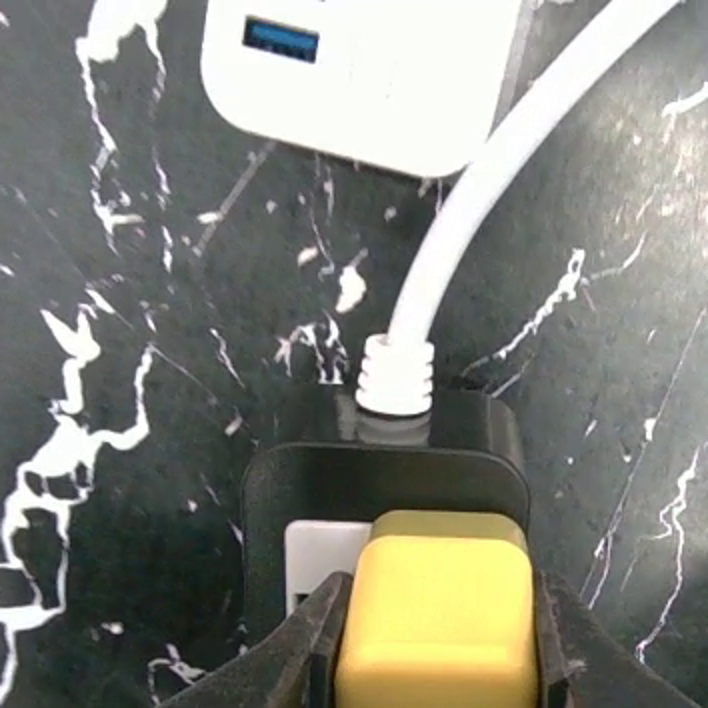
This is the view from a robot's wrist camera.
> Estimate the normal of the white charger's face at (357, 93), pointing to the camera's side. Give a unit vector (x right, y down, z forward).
[-0.19, 0.18, -0.96]
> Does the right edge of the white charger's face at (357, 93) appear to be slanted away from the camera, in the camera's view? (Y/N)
N
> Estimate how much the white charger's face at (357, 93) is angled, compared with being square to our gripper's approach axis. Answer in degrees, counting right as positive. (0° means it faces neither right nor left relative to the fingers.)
-4
